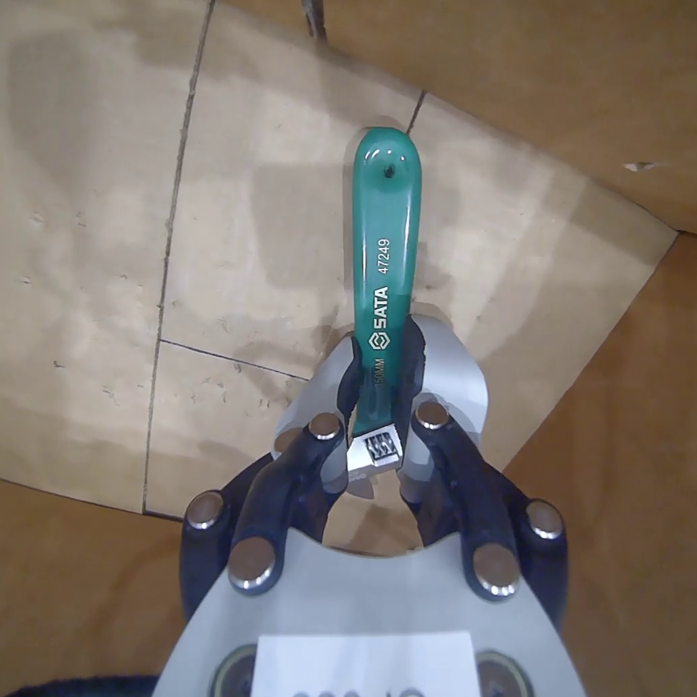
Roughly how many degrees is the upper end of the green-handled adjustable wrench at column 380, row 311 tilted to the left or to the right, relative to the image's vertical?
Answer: right by 3 degrees
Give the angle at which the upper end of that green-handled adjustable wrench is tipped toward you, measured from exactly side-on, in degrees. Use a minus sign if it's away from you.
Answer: 23
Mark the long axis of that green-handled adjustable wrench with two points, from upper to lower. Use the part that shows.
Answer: column 388, row 128 and column 372, row 479
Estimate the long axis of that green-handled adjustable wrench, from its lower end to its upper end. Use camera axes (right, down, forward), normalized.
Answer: (0.00, -0.91, -0.41)
